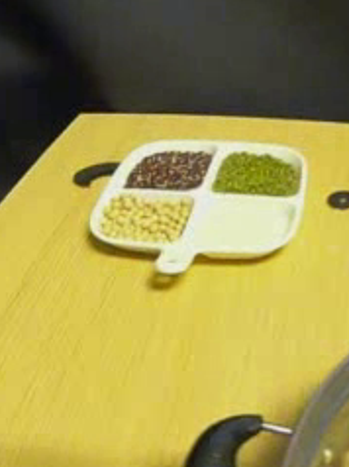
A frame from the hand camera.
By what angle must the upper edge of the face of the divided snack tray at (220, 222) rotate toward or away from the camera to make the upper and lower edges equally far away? turn it toward the camera by 53 degrees
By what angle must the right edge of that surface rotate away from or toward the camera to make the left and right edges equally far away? turn it away from the camera by 1 degree
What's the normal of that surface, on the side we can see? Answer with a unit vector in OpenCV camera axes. [-0.05, -0.79, -0.61]
